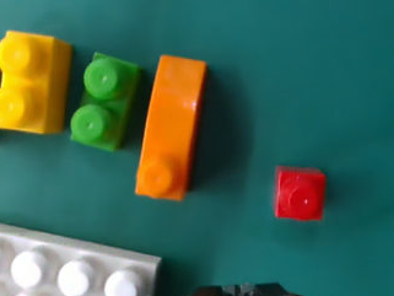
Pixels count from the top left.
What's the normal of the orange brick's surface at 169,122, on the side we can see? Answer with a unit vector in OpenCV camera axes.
x=0.01, y=-0.15, z=-0.99

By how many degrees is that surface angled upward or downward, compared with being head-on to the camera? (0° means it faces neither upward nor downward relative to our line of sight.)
Up by 11 degrees

